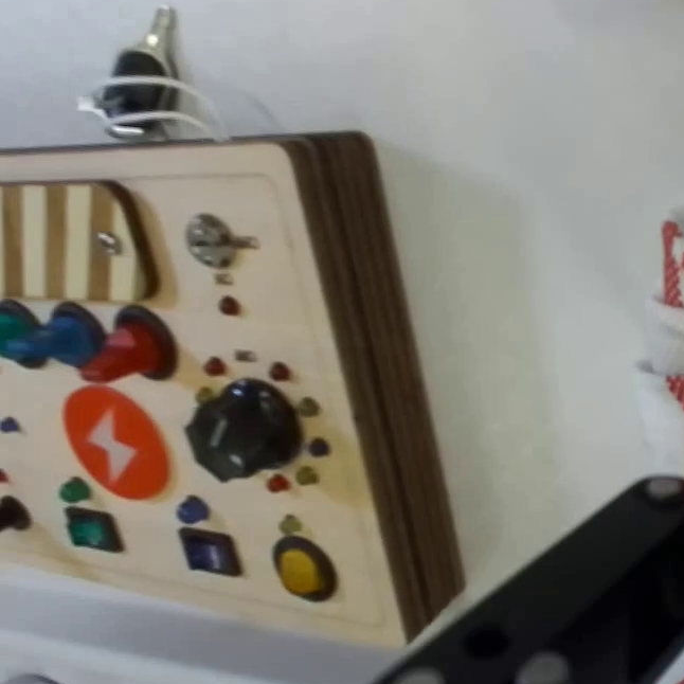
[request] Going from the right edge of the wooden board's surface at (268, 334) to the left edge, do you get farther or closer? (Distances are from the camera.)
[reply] Farther
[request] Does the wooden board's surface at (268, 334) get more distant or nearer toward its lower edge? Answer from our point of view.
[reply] More distant
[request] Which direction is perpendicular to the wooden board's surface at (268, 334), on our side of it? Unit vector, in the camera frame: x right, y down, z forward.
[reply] x=-0.65, y=0.33, z=-0.69
